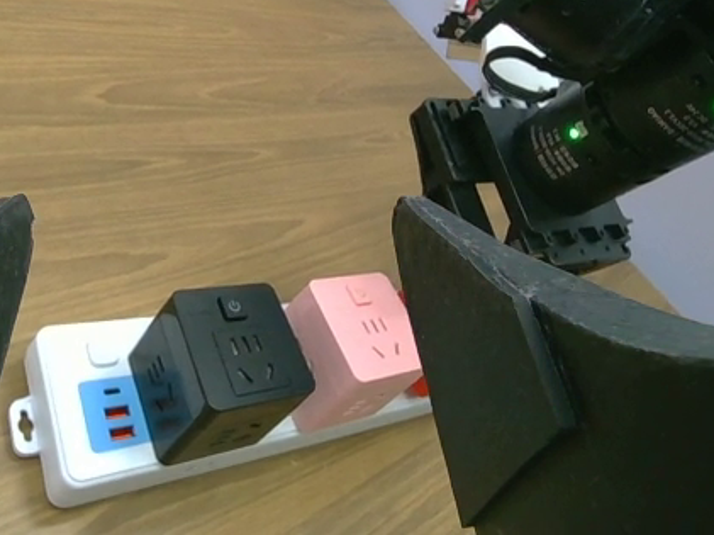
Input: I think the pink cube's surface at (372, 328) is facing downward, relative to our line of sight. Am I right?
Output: Nope.
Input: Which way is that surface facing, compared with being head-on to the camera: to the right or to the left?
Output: Right.
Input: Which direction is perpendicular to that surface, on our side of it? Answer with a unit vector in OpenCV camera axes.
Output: [0.56, -0.57, -0.60]
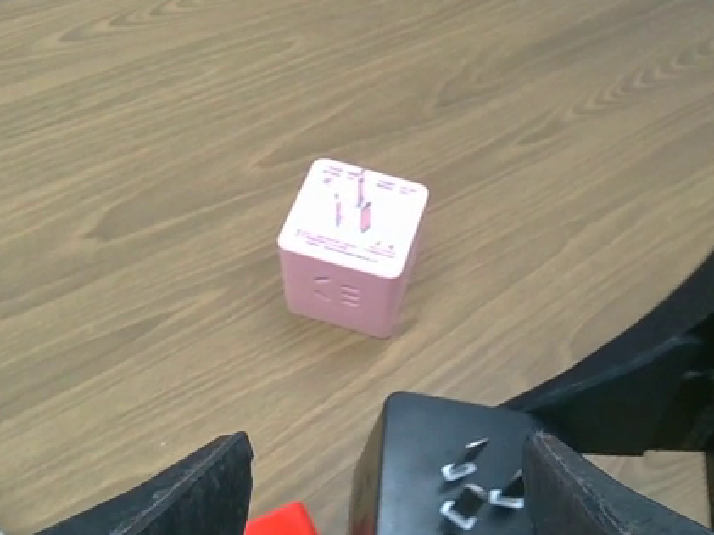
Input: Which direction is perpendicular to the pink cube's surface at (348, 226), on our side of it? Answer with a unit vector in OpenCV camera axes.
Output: [0.02, -0.57, -0.82]
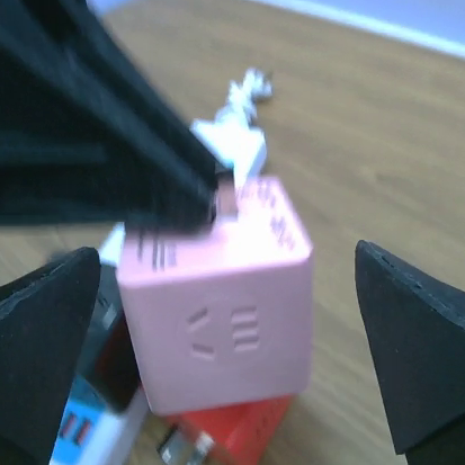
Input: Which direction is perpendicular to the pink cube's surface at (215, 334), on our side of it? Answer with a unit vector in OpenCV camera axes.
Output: [0.12, 0.52, -0.84]
